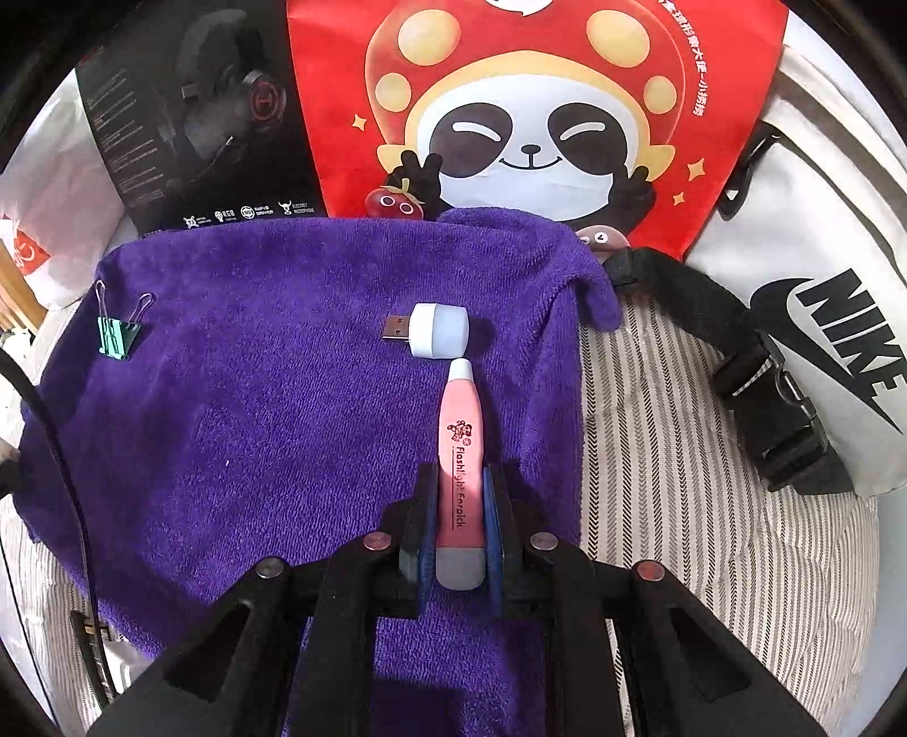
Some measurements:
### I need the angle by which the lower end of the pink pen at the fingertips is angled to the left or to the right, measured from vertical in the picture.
0°

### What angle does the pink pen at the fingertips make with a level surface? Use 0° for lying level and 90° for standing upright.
1°

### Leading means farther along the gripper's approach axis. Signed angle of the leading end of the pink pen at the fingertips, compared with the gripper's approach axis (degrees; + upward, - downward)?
47

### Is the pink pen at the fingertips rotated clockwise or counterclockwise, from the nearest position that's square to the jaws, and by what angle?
0°

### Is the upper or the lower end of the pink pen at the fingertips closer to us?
Lower

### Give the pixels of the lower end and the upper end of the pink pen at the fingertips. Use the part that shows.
[461, 590] and [461, 358]

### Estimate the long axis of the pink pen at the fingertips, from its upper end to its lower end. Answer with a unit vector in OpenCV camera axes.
(-0.01, 0.86, -0.51)

